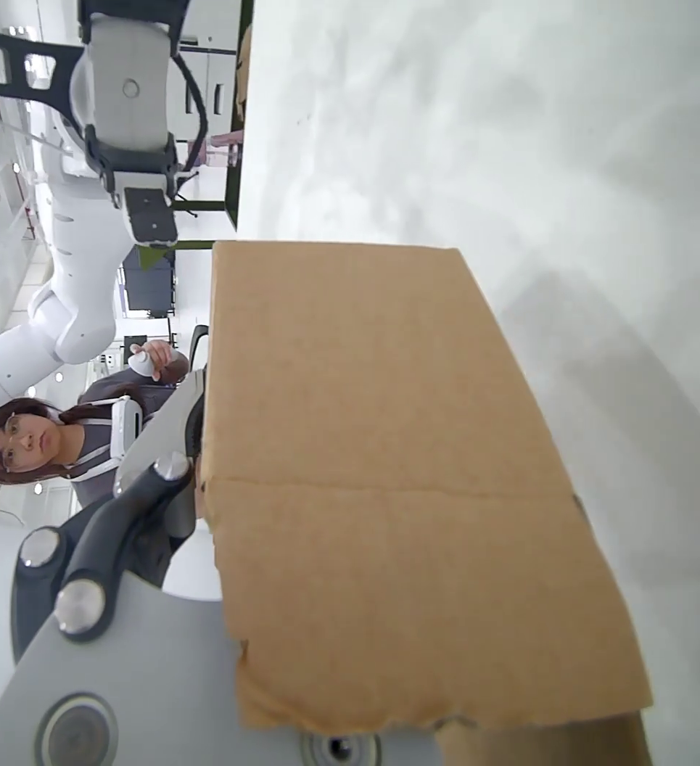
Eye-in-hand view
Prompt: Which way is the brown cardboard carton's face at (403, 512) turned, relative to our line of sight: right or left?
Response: right

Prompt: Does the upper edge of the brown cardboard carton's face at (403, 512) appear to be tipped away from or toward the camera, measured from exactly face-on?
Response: away

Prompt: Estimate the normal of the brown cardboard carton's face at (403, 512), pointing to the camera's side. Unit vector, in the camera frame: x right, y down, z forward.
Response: x=0.30, y=-0.56, z=-0.77

